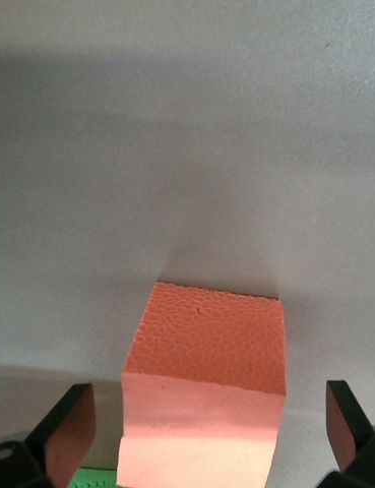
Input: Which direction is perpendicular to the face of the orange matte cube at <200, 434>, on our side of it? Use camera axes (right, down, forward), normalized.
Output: x=-0.16, y=0.39, z=-0.91
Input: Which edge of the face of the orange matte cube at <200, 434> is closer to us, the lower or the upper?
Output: The upper edge
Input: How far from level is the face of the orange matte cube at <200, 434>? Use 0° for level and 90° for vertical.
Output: 2°
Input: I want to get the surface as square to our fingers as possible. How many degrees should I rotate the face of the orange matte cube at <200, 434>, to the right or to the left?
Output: Turn it 3° to the right
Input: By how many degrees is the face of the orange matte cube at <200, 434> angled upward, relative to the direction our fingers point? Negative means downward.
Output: -17
